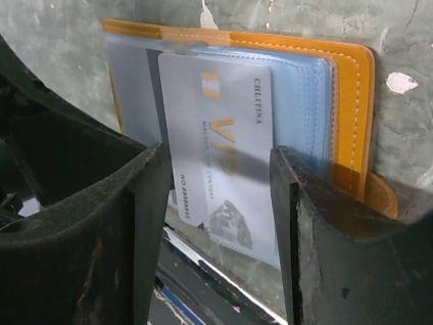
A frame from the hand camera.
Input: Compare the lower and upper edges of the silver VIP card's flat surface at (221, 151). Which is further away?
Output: Lower
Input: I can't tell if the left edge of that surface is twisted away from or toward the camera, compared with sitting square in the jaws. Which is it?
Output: Away
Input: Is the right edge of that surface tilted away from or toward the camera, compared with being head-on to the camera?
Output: Toward
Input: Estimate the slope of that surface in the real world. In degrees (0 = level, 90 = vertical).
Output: 5 degrees
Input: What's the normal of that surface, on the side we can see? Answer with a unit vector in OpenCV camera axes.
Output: [-0.65, 0.41, -0.64]
